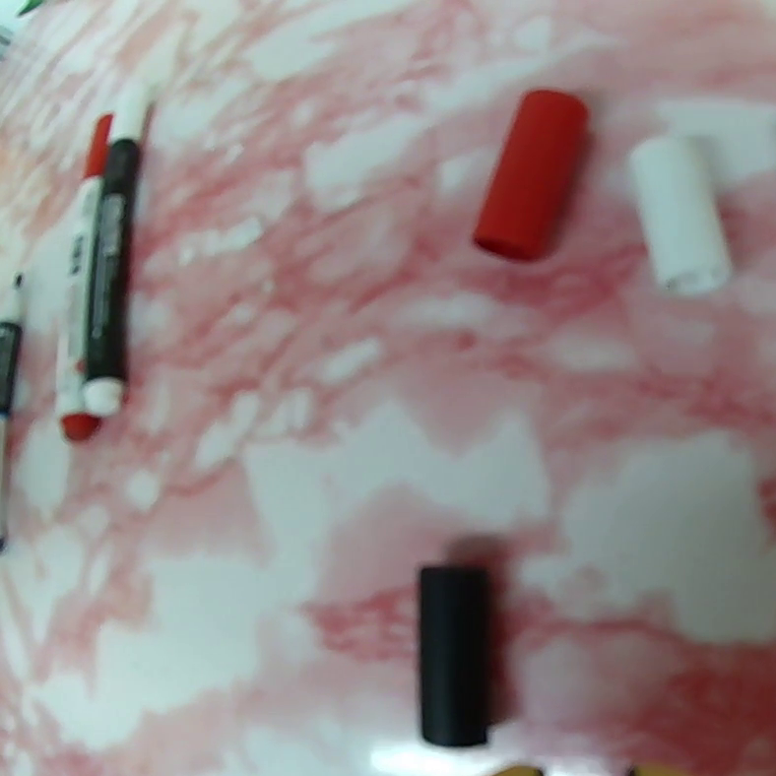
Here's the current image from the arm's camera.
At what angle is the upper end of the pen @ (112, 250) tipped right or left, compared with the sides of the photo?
right by 5 degrees
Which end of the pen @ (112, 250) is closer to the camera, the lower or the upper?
the lower end
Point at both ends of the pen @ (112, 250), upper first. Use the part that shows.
(137, 88) and (109, 416)
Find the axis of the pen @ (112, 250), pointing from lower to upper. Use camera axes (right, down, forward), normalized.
(-0.19, -0.93, 0.31)
